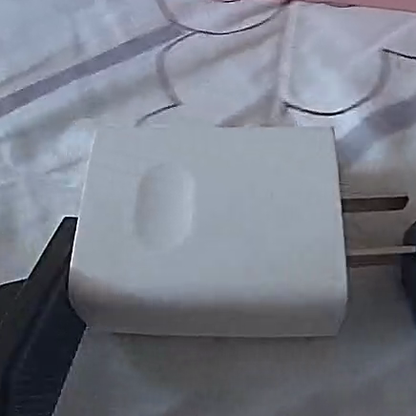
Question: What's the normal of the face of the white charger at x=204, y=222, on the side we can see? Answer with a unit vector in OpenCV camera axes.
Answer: x=-0.10, y=-0.46, z=-0.88

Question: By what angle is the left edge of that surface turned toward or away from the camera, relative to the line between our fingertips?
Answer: 3° away.

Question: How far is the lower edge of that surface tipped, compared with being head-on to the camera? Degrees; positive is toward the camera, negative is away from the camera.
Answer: 26

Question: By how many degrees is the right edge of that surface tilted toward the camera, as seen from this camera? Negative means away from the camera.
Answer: 7

